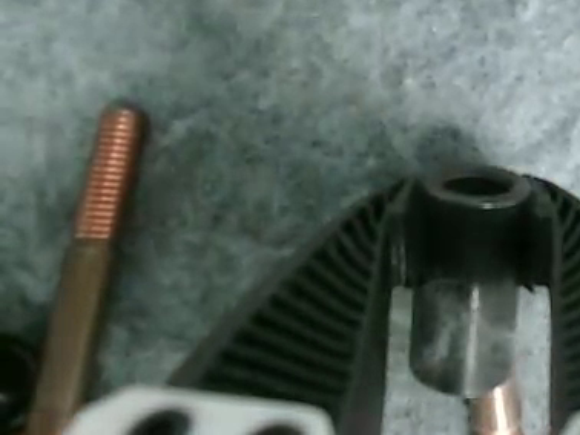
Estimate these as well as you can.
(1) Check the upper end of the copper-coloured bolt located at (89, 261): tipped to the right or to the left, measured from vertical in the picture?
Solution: To the right
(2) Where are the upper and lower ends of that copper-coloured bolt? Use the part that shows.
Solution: (126, 107) and (52, 434)
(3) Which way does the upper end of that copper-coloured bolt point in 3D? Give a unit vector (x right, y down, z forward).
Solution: (0.14, -0.99, 0.01)
